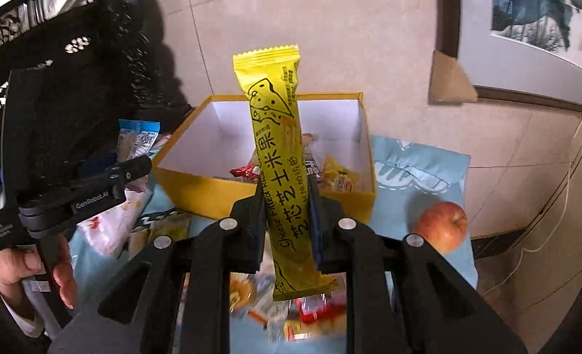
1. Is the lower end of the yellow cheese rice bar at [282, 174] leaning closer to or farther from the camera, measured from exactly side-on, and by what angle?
Farther by 12 degrees.
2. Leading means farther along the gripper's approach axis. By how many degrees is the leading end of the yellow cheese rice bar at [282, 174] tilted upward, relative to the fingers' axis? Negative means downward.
72
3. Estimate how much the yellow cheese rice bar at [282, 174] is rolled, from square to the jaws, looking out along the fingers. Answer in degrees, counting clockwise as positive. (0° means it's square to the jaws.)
-8
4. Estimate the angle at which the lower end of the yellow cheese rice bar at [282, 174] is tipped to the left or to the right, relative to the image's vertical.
Right by 8 degrees.
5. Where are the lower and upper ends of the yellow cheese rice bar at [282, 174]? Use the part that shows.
[300, 298] and [267, 47]
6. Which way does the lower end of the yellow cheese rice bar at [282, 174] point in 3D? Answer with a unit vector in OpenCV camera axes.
[0.13, 0.98, 0.17]
